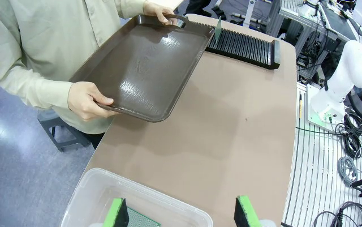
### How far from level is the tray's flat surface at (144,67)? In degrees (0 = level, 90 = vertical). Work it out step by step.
Normal (right, down, forward): [0.00, -0.58, -0.81]
Up: [0.03, -0.55, -0.83]
Result: 3 deg

